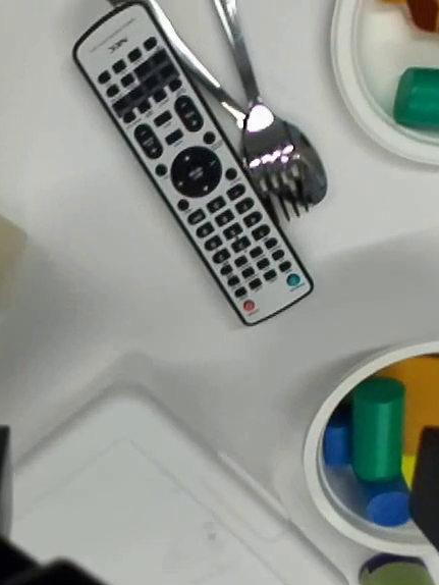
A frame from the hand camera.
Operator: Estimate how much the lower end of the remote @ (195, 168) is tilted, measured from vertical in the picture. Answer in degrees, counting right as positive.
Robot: 31
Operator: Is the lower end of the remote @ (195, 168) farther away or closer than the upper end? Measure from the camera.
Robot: Farther away
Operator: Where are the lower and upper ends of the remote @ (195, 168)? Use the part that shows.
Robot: (281, 311) and (104, 16)
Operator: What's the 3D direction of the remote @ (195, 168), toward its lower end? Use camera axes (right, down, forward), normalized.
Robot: (0.50, 0.80, 0.34)
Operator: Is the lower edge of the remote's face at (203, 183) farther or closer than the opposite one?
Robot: Farther
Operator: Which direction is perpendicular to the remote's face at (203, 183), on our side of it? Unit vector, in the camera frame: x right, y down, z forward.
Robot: (0.10, 0.34, -0.93)
